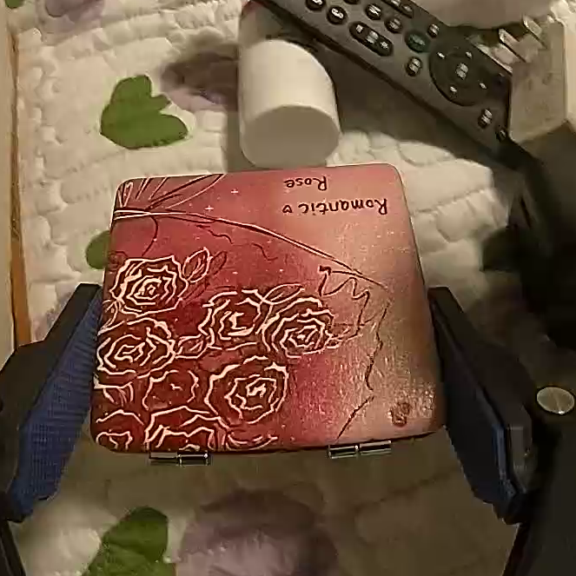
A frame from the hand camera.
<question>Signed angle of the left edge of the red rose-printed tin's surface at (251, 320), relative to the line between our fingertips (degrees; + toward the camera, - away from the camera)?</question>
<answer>-4</answer>
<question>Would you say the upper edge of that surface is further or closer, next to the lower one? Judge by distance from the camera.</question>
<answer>further</answer>
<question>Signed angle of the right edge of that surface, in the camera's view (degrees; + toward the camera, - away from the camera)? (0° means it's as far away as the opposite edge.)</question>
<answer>4</answer>
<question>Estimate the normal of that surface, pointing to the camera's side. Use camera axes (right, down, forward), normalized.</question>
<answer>[-0.01, -0.42, -0.91]</answer>
